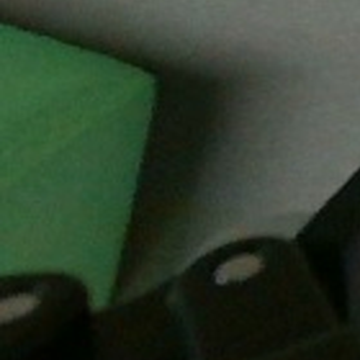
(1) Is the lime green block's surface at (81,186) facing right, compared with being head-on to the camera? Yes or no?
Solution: Yes
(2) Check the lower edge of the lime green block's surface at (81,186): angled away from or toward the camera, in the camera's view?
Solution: Away
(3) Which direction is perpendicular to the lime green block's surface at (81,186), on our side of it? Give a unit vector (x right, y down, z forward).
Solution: (0.86, 0.32, -0.39)
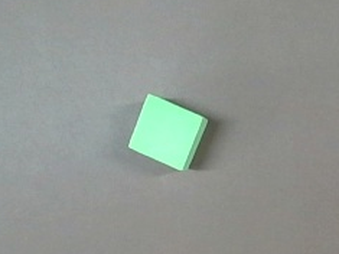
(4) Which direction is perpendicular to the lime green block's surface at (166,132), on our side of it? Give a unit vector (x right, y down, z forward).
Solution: (-0.16, -0.02, -0.99)
